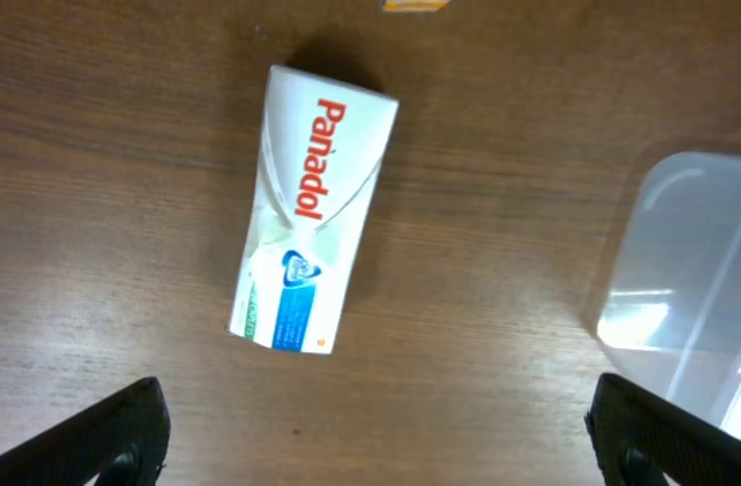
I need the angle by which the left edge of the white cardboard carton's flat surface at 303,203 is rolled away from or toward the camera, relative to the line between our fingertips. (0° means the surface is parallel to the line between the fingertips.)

1° toward

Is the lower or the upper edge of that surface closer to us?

upper

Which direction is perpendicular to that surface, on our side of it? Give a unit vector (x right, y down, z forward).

x=-0.01, y=0.30, z=-0.95

